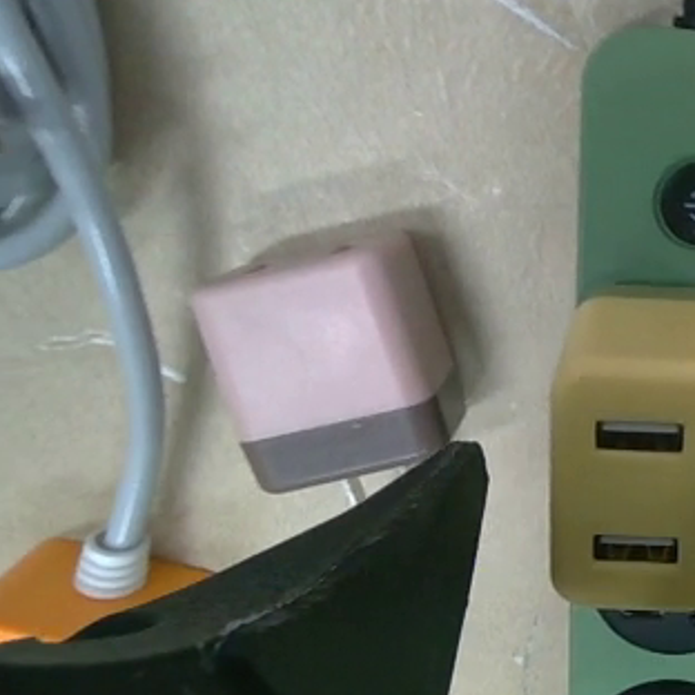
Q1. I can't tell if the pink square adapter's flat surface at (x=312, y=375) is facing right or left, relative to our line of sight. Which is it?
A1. Left.

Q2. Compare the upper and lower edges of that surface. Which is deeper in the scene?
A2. The lower edge.

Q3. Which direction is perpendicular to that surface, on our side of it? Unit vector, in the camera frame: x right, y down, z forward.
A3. [-0.31, 0.27, -0.91]

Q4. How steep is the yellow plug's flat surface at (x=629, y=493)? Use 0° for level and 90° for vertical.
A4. 2 degrees.

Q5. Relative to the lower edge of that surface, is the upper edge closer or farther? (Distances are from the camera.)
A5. Closer.

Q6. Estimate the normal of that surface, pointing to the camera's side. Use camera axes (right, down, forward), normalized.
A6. [-0.32, 0.31, -0.89]

